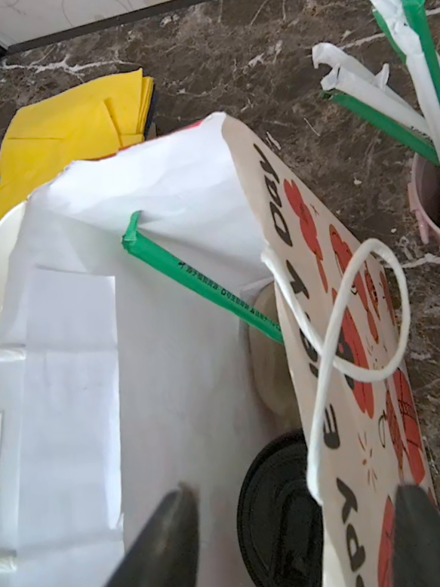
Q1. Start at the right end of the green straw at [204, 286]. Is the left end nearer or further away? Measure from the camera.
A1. nearer

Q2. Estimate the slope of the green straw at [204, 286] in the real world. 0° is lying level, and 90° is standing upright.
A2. 73°

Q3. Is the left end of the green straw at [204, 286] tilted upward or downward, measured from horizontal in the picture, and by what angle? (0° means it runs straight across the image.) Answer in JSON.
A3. {"direction": "up", "degrees": 32}

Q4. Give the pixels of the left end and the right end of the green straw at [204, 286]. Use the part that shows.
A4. [119, 234] and [285, 337]

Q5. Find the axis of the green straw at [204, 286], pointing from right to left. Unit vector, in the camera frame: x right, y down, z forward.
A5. x=-0.66, y=-0.39, z=-0.65

